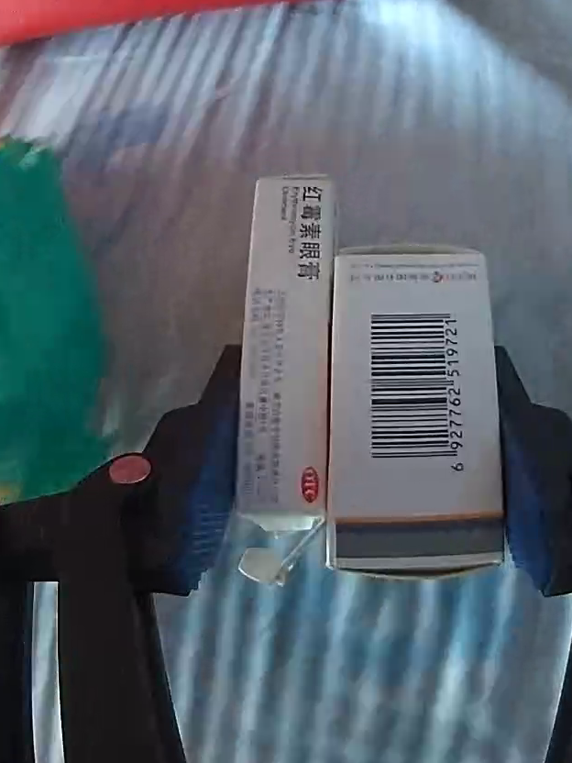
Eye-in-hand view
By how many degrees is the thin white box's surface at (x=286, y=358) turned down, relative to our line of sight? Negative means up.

-20

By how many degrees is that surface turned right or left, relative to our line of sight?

9 deg left

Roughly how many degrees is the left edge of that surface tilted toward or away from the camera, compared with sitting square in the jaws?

1 deg away from the camera

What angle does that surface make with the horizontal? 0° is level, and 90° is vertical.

10 deg

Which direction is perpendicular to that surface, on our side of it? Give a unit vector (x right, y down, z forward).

x=-0.14, y=-0.31, z=-0.94

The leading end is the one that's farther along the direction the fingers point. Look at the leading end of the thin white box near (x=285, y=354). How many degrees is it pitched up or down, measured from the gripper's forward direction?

40 deg up

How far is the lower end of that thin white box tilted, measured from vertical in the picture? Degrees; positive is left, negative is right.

1

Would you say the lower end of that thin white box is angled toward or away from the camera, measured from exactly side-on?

Toward the camera

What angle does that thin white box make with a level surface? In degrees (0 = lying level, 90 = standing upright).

7 deg

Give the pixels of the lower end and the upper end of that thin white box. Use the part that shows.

(x=283, y=533) and (x=292, y=174)

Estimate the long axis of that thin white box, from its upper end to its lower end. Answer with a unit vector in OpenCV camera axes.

x=-0.03, y=0.95, z=-0.30

